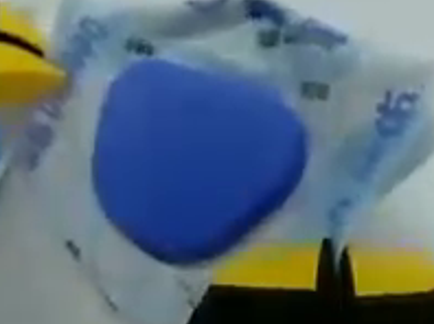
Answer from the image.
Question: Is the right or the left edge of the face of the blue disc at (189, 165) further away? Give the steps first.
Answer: Normal (right, down, forward): (-0.57, -0.28, -0.77)
Result: Left

